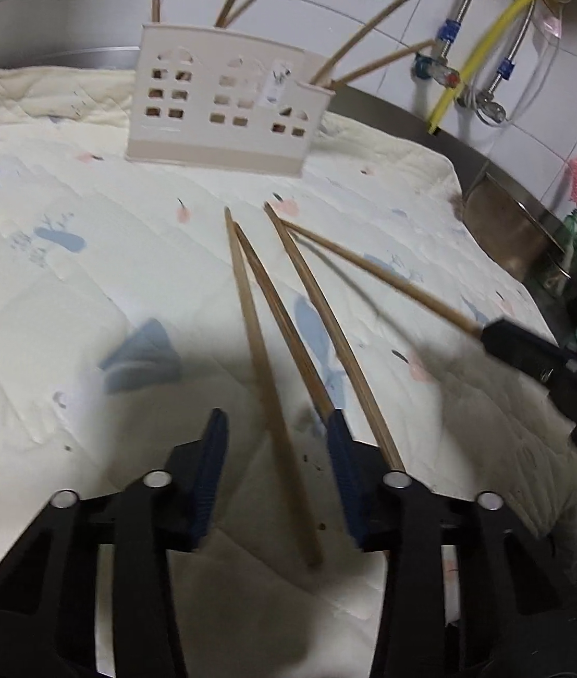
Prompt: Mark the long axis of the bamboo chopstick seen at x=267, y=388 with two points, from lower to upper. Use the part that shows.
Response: x=314, y=566 and x=225, y=207

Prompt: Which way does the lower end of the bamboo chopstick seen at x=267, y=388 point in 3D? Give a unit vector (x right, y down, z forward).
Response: (0.25, 0.81, -0.53)

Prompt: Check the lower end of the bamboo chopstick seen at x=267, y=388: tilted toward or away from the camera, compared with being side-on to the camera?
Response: toward the camera

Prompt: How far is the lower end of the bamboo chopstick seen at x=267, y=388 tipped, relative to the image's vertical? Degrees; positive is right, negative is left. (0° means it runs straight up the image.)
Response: 14

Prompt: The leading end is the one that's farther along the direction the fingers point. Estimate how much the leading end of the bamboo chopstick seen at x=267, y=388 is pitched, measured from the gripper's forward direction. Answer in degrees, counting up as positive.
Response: 40

